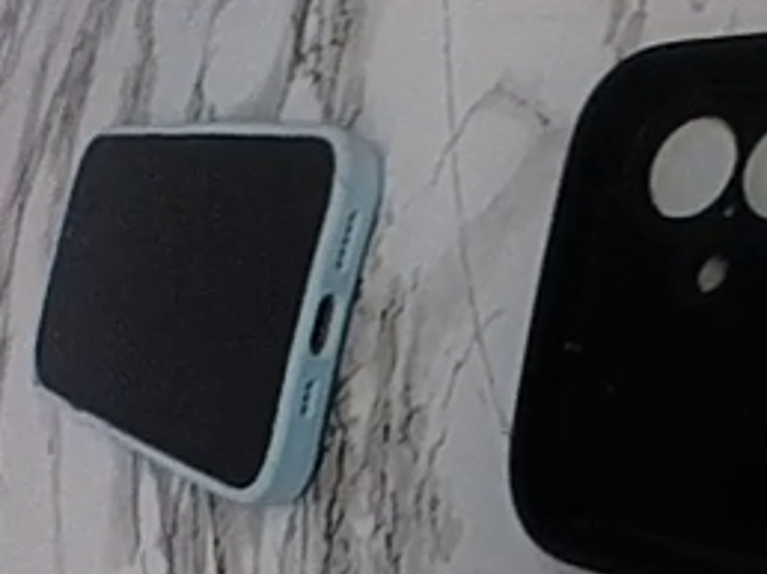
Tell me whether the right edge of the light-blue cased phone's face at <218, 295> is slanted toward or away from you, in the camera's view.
toward me
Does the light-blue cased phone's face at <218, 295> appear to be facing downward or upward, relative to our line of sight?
upward
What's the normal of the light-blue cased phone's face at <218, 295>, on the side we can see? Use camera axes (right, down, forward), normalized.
x=-0.76, y=-0.20, z=-0.62
